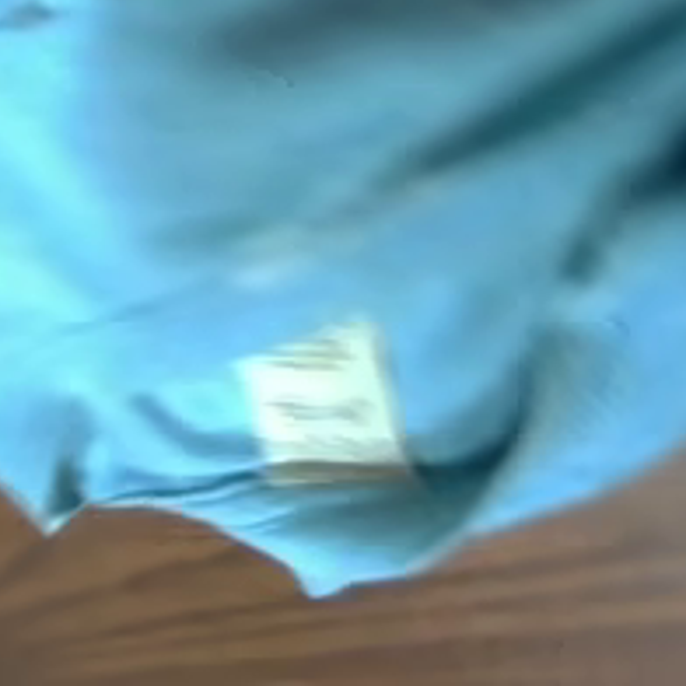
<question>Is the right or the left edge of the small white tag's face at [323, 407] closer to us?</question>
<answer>the right edge</answer>
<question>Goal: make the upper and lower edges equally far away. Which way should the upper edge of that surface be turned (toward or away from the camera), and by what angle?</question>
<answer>turn it away from the camera by 43 deg</answer>
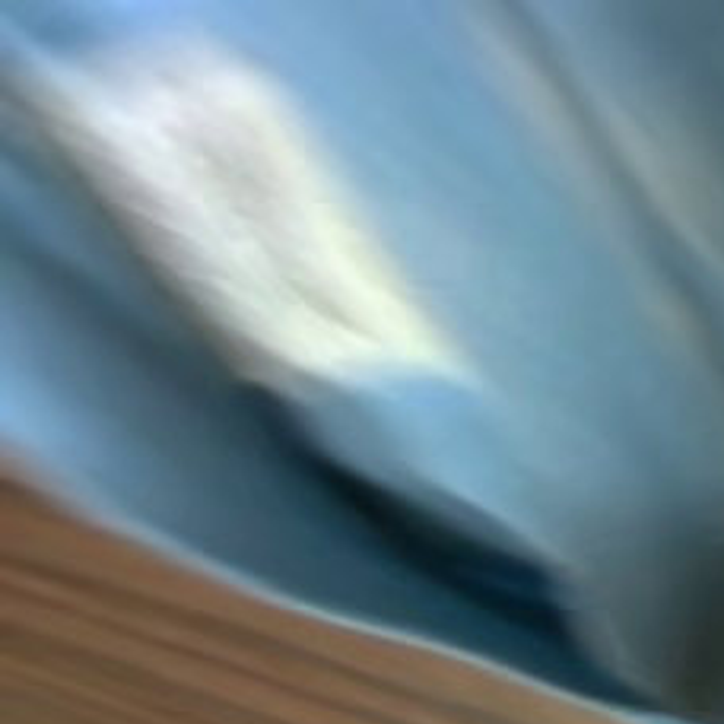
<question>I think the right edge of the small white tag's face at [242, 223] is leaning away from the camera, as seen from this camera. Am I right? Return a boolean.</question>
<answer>false</answer>
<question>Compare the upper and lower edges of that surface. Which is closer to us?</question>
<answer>the upper edge</answer>
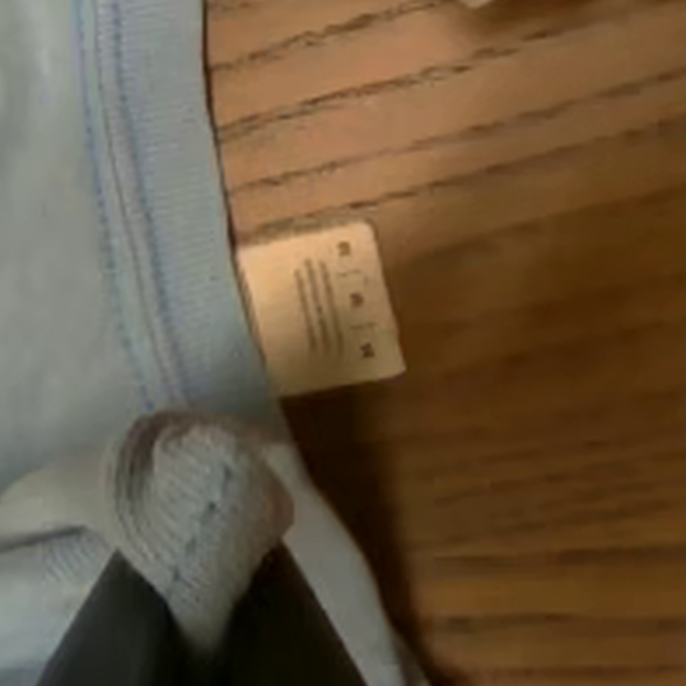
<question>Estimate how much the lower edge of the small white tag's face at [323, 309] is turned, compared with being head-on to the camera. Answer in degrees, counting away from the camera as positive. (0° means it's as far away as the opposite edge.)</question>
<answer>9</answer>
